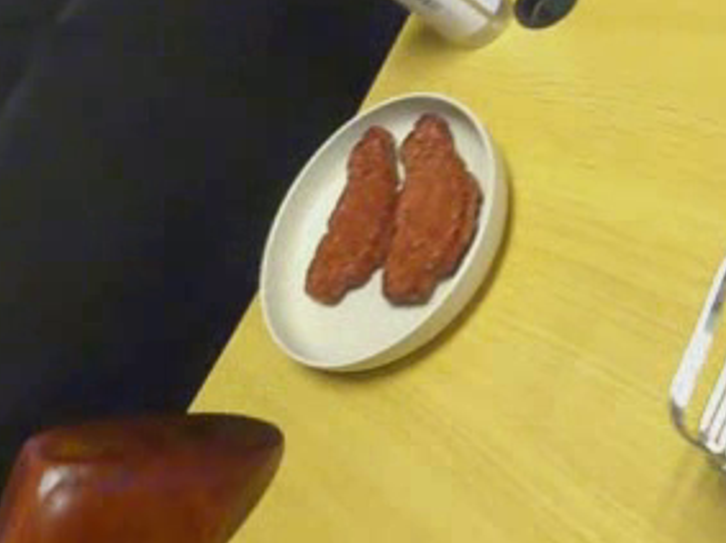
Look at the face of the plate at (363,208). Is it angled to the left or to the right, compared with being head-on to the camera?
Left.
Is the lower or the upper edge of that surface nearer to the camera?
Lower.
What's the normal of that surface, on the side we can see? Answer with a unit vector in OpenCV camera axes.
x=-0.72, y=-0.35, z=-0.60
